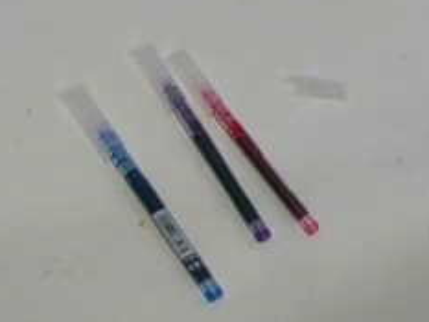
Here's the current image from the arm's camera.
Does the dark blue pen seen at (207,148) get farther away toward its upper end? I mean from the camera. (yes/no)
Yes
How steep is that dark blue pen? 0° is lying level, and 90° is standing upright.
3°
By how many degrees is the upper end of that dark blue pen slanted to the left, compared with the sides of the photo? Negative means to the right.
33
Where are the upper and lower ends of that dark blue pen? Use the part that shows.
(140,46) and (266,240)
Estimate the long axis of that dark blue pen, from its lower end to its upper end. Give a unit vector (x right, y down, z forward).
[-0.46, -0.78, 0.43]
